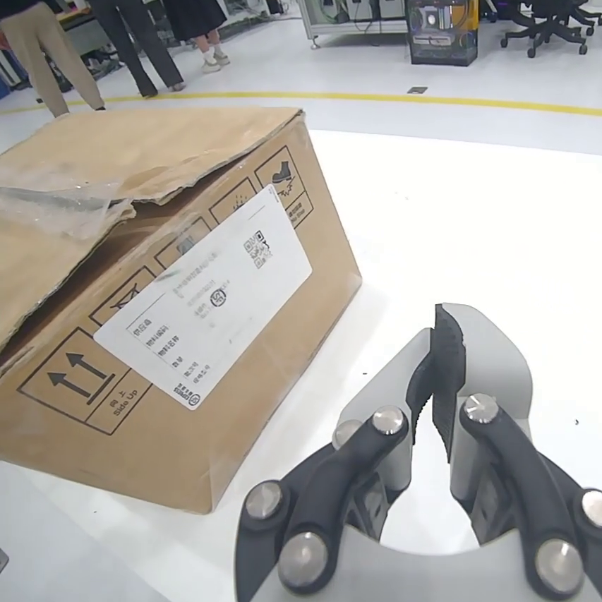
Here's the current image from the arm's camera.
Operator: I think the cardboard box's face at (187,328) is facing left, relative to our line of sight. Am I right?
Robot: Nope
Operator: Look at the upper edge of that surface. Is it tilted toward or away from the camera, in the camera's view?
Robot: Toward
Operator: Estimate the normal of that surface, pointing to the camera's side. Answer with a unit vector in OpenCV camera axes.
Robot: (0.75, 0.21, -0.63)
